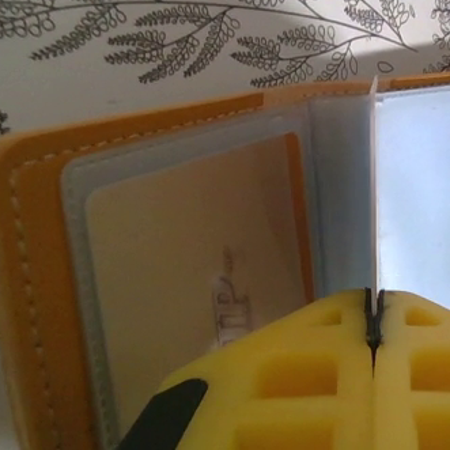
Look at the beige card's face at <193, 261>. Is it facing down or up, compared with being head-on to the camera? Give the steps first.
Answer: Normal (right, down, forward): (0.56, 0.21, -0.80)
Result: down
